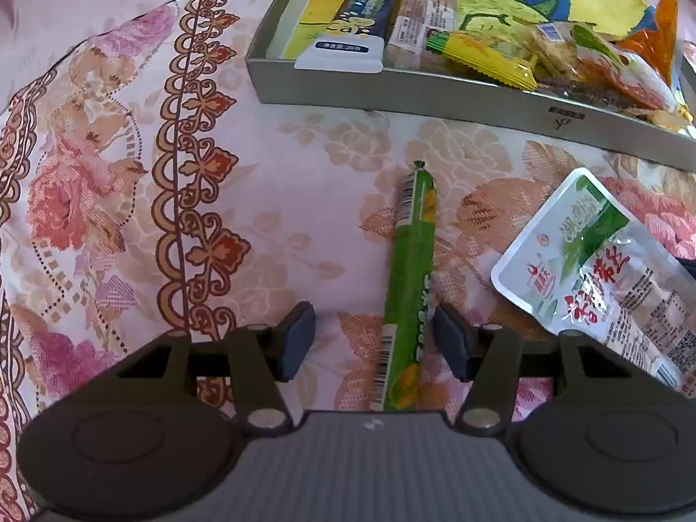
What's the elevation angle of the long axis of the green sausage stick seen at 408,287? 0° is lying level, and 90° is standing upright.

1°

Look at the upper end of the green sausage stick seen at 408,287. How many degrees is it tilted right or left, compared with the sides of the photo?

right by 7°

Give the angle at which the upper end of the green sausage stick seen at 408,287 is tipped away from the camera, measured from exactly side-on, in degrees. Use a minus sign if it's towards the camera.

16

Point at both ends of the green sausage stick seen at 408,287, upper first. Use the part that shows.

421,161 and 392,412

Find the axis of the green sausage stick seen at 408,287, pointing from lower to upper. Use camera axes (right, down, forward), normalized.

(0.16, -0.94, 0.30)

